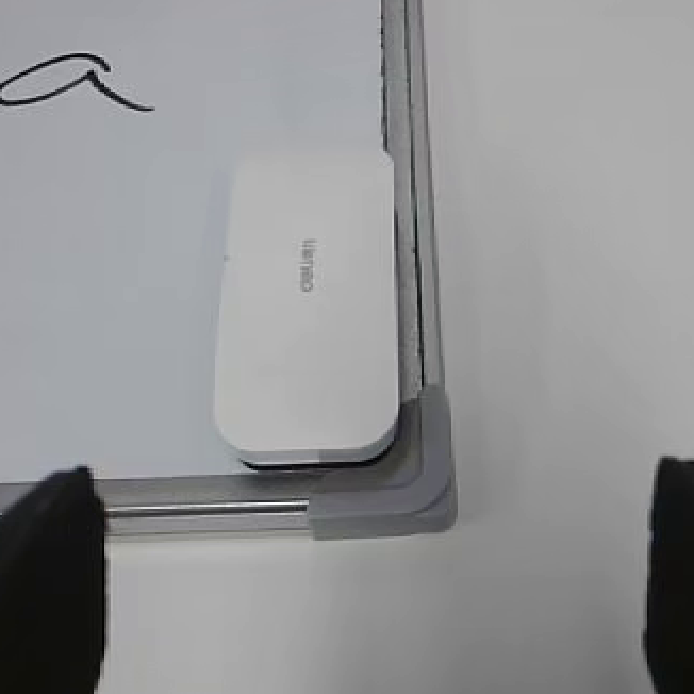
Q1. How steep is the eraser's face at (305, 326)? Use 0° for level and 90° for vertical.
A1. 1 degree.

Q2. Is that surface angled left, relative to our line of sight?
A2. Yes.

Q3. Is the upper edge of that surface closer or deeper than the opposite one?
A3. Deeper.

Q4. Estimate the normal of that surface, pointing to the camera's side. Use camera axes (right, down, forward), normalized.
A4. x=-0.10, y=-0.52, z=-0.85

